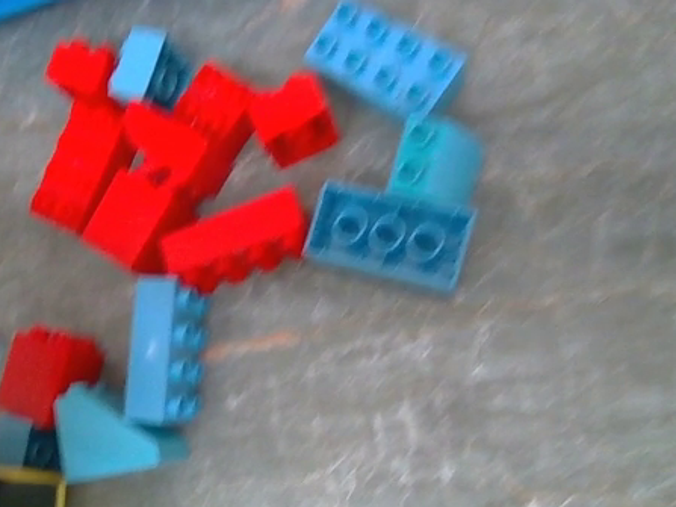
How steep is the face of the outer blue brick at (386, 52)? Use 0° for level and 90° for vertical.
1°.
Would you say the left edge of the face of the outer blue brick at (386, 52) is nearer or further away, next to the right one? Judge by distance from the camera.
Further away.
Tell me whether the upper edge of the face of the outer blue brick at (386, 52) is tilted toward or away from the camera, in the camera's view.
Away from the camera.
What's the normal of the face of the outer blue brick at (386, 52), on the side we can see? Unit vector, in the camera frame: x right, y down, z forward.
[-0.19, -0.23, -0.95]
